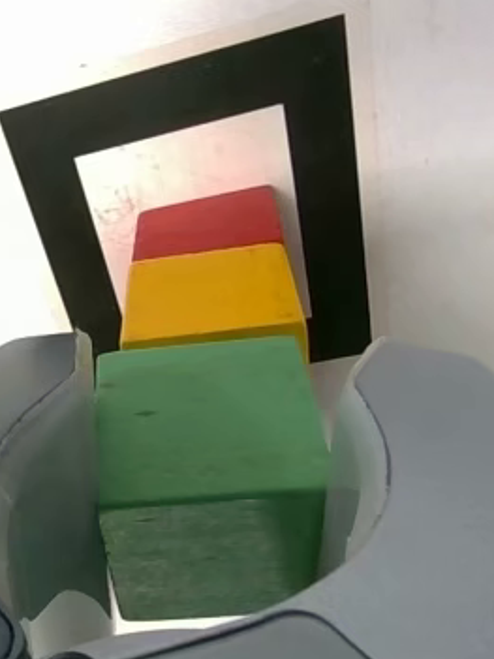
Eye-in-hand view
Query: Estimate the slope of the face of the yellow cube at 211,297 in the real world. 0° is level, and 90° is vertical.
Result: 87°
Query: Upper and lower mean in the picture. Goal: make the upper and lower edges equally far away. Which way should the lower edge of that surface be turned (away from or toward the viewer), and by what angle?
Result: turn it away from the viewer by 64°
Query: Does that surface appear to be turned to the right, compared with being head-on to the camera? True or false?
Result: false
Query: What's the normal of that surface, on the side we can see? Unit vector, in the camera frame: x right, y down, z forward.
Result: x=-0.08, y=-0.88, z=-0.47
